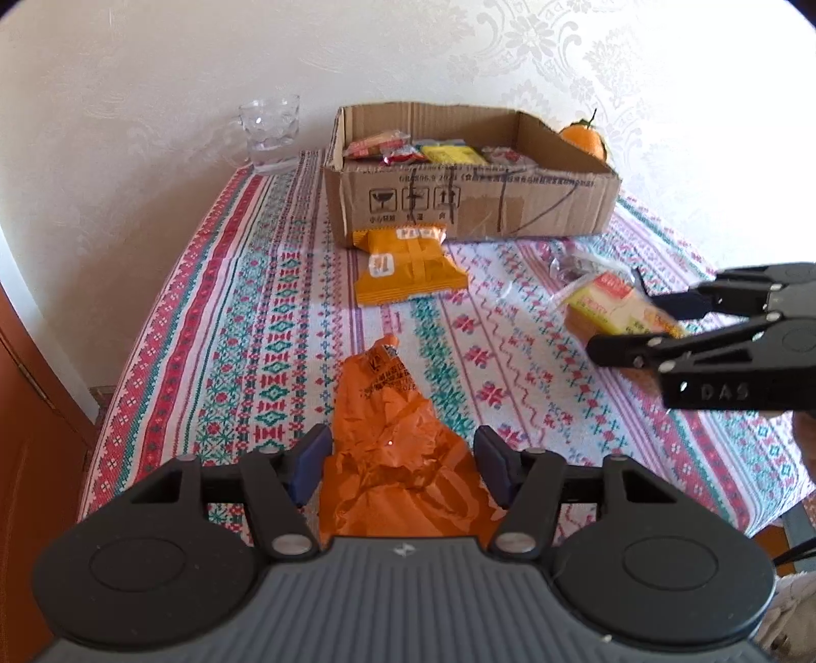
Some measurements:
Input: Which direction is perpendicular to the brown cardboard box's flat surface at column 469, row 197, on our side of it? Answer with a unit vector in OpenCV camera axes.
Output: [0.14, 0.71, -0.69]
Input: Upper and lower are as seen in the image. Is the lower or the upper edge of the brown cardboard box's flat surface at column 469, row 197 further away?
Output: lower
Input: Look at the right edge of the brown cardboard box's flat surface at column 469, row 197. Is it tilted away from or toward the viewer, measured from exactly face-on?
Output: away
